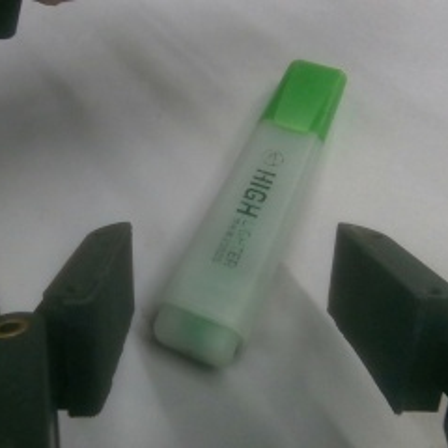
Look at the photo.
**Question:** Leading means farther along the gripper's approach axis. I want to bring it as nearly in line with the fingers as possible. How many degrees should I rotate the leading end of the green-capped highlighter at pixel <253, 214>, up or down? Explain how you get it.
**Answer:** Ends: upper <321, 63>; lower <188, 356>
Axis, lower to upper (right, down, forward): (0.37, -0.75, 0.55)
Fingers: (-0.07, -0.31, 0.95)
Result: turn it down by 38°

